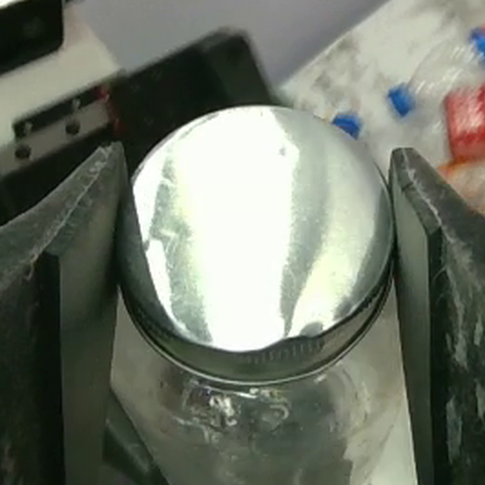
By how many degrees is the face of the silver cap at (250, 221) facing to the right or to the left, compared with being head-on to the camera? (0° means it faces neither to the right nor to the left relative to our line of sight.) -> left by 7°
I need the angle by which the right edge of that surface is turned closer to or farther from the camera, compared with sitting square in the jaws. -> closer by 2°
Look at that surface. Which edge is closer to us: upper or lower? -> lower
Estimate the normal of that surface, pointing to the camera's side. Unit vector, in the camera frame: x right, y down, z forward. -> (-0.11, -0.47, -0.88)
